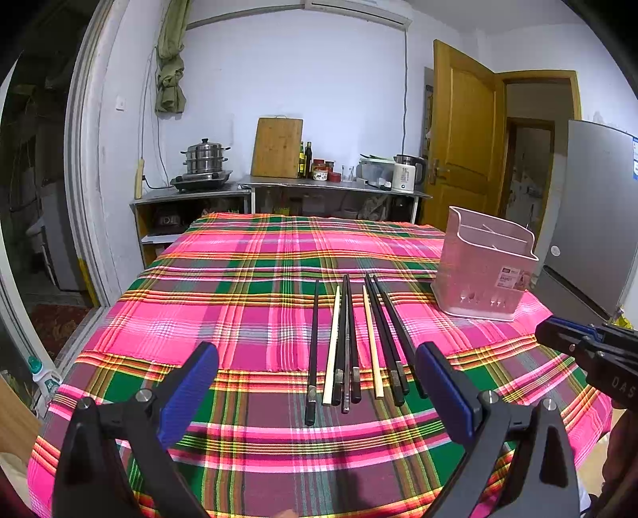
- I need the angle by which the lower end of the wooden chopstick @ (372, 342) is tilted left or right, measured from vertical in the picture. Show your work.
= Ends: lower (379, 398); upper (363, 285)
Result: 8° right.
